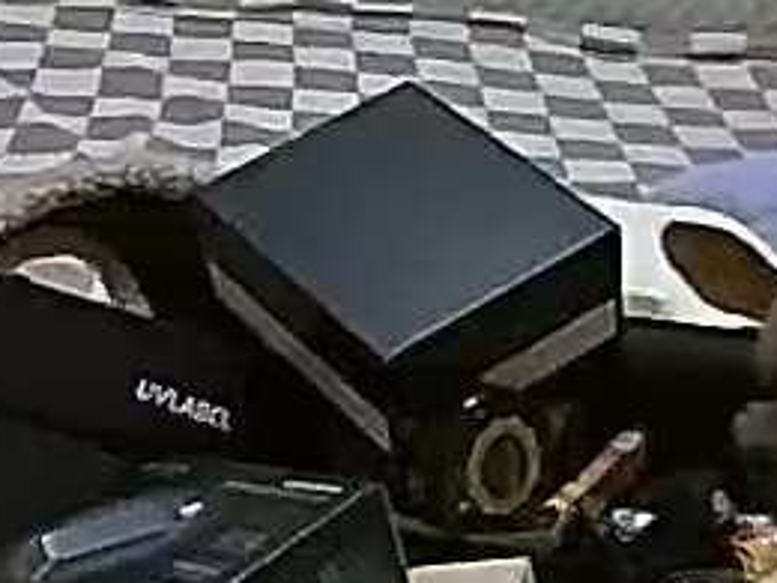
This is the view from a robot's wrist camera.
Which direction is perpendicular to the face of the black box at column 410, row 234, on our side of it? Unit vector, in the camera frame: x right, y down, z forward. (-0.11, -0.74, -0.66)
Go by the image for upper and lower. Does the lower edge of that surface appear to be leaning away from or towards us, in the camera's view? Towards
